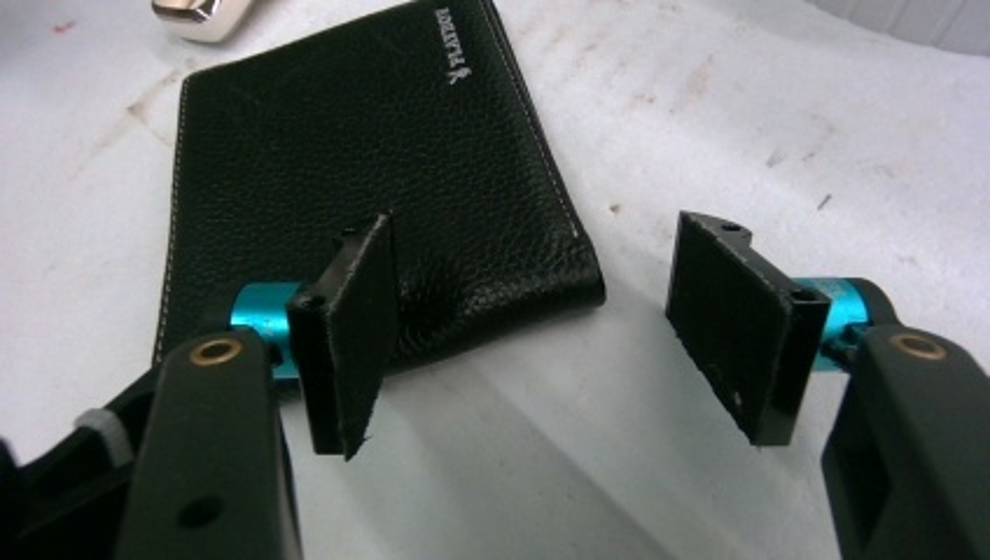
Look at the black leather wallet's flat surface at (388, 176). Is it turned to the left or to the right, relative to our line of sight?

left

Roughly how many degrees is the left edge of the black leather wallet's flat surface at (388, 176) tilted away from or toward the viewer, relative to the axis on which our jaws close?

13 deg away

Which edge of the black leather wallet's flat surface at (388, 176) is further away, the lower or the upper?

upper

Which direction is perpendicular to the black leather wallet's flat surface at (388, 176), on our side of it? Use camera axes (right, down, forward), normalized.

x=-0.22, y=-0.46, z=-0.86

